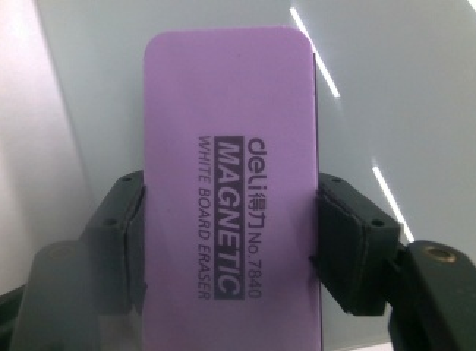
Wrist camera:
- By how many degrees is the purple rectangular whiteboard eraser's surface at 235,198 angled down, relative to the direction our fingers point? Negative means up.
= -20
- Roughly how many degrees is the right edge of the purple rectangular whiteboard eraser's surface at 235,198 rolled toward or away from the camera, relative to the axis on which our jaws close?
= Toward the camera by 4 degrees.
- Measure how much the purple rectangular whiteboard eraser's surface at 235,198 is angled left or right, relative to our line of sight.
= Right by 3 degrees.
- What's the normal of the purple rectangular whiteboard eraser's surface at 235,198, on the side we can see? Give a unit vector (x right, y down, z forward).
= (0.07, -0.05, -1.00)
